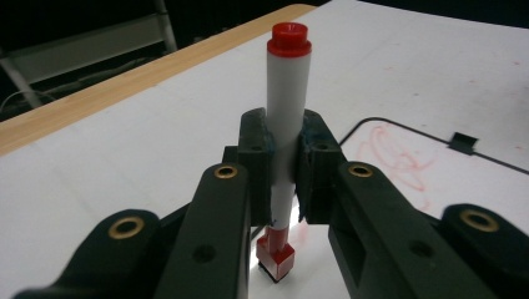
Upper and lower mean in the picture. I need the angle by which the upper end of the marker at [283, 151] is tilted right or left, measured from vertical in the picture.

right by 3 degrees

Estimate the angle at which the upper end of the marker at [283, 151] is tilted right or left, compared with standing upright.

right by 2 degrees

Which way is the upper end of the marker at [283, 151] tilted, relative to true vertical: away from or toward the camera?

away

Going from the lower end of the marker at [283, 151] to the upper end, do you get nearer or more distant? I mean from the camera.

nearer

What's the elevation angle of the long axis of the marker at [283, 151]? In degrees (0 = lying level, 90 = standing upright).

76 degrees

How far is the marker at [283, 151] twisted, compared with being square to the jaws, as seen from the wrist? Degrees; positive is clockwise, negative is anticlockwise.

1

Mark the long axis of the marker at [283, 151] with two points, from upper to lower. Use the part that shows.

[291, 22] and [276, 280]

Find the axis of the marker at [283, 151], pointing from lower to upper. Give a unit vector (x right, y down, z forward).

x=0.01, y=-0.87, z=-0.49

